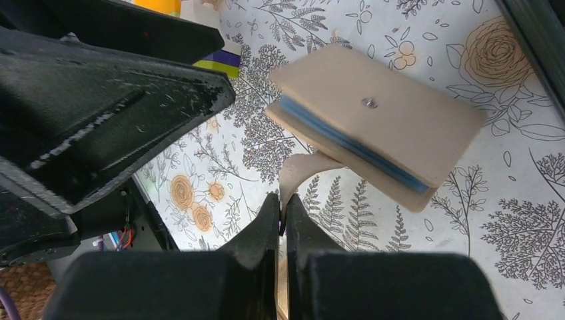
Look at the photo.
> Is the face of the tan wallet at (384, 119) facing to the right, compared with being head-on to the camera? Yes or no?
Yes.
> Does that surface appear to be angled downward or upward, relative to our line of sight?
Upward.
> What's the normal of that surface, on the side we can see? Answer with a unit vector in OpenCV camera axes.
x=0.12, y=-0.65, z=-0.75
